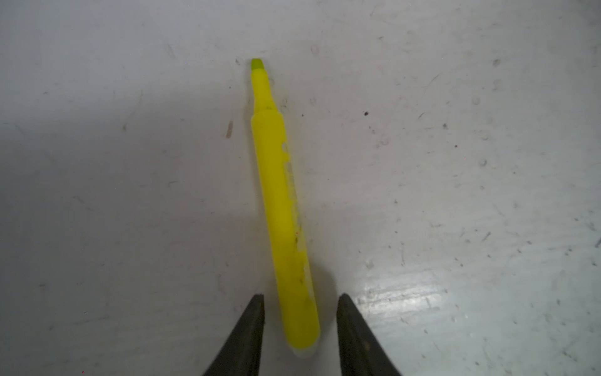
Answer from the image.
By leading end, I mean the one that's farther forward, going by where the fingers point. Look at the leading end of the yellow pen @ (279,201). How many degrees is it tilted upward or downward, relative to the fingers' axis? up by 60°
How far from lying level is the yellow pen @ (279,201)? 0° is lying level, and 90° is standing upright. 1°
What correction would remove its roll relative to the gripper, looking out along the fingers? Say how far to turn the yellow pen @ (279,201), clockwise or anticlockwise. turn it clockwise by 14°
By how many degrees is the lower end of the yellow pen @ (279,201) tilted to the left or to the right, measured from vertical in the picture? right by 11°
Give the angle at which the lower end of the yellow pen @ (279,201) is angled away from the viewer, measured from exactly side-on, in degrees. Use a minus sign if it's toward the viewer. 0
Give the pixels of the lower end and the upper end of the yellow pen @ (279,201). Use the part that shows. (309,355) and (252,59)
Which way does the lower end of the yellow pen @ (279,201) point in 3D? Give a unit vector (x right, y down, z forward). (0.21, 0.98, -0.04)
